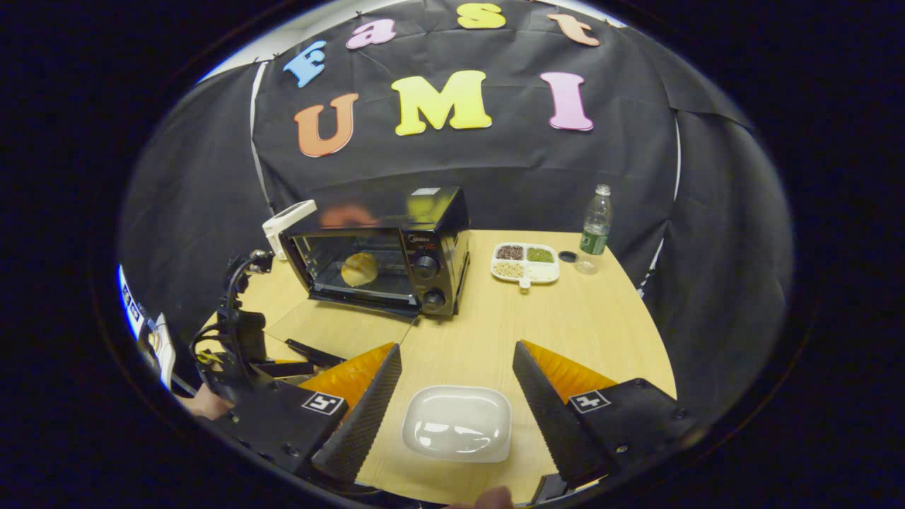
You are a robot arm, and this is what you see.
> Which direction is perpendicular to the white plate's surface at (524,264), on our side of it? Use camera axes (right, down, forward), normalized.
x=-0.11, y=-0.80, z=-0.60
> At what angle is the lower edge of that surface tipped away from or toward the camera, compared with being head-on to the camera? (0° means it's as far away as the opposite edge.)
50° toward
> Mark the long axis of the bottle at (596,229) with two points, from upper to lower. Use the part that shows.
(602,184) and (585,273)
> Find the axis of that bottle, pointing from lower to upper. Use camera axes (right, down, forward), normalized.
x=0.02, y=-0.93, z=-0.36
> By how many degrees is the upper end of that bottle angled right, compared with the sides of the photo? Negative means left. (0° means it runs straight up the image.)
11
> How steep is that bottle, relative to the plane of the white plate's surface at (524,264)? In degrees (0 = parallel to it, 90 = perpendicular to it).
73°
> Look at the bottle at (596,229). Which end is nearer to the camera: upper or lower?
upper
